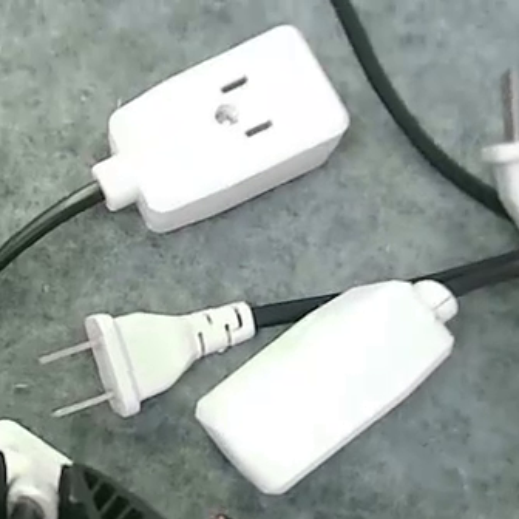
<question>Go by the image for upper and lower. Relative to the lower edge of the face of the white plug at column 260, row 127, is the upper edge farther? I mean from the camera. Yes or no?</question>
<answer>Yes.</answer>
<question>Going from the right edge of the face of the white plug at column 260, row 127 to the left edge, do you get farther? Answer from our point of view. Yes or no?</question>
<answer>No.</answer>
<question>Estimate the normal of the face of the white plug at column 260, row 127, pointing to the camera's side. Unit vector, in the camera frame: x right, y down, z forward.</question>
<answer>(0.17, -0.28, -0.94)</answer>
